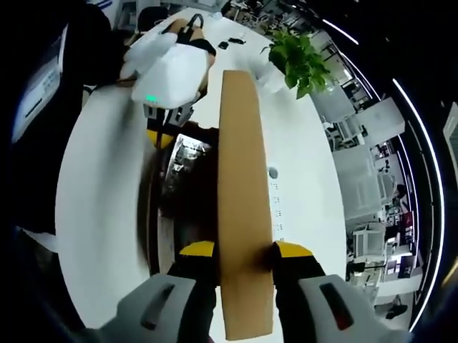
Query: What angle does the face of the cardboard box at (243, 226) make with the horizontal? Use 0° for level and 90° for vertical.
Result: 28°
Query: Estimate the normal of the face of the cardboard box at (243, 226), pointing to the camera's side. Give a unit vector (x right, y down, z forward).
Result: [0.00, -0.37, -0.93]
